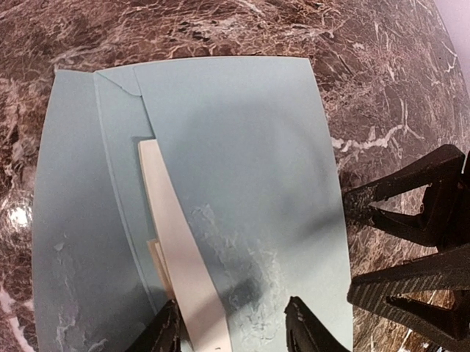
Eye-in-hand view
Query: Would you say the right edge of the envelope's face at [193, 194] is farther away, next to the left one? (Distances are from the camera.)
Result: yes
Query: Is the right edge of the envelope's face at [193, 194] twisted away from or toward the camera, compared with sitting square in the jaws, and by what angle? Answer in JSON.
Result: {"direction": "away", "degrees": 23}
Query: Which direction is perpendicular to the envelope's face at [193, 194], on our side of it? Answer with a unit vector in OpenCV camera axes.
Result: x=0.41, y=-0.04, z=-0.91
